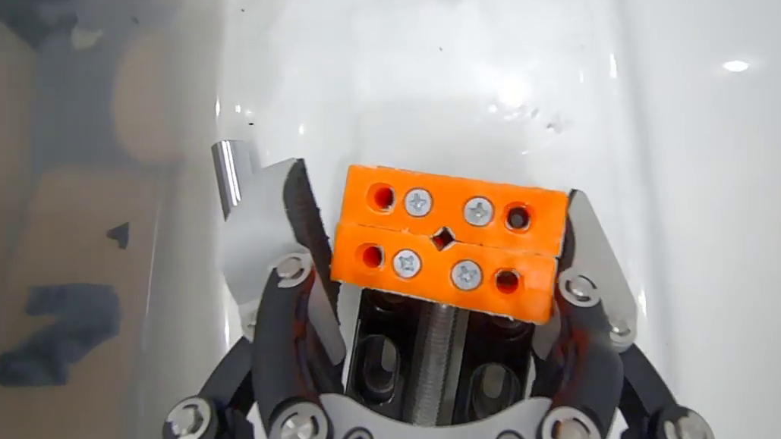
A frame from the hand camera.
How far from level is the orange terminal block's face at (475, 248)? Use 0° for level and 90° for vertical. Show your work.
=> Normal (right, down, forward): x=-0.29, y=-0.02, z=-0.96
Up: x=-0.26, y=-0.02, z=-0.96
Result: 1 degree
